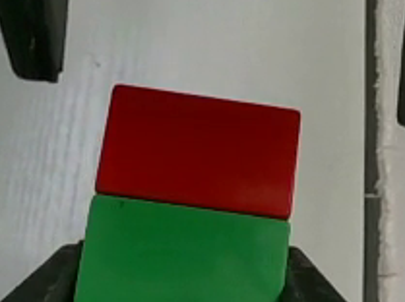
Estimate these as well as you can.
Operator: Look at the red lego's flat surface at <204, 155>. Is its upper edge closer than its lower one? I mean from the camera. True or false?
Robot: False.
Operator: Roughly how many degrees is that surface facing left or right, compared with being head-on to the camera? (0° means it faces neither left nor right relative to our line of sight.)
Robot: Right by 4 deg.
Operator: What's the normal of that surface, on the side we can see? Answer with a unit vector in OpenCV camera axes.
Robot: x=0.06, y=-0.36, z=-0.93
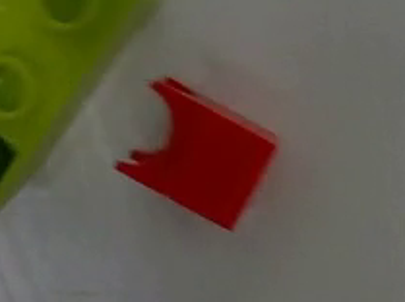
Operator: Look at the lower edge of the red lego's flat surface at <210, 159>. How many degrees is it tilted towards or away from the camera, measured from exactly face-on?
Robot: Away by 5 deg.
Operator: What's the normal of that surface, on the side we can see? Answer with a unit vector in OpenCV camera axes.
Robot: x=-0.07, y=0.08, z=-0.99
